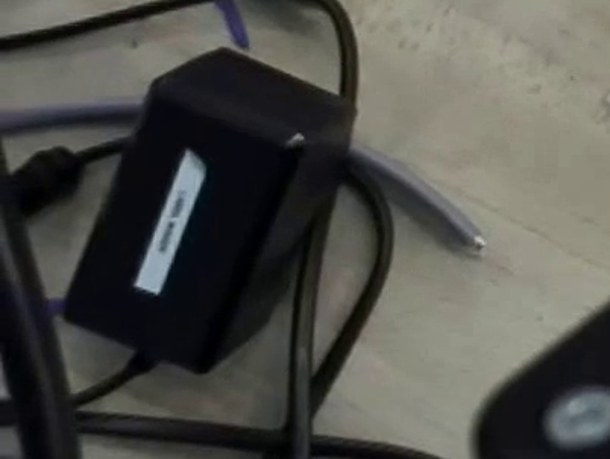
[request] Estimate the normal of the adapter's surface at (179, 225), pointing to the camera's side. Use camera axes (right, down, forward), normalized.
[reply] x=-0.41, y=0.31, z=-0.86
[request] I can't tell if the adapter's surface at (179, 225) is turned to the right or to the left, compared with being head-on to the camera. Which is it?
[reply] to the left
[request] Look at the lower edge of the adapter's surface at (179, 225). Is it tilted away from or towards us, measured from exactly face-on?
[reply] away from us
